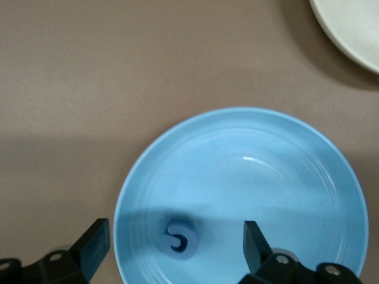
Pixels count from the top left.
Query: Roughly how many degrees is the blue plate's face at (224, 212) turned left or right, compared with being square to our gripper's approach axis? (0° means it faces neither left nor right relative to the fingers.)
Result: 1° right
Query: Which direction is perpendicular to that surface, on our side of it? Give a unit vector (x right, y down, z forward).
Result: x=0.00, y=0.04, z=-1.00
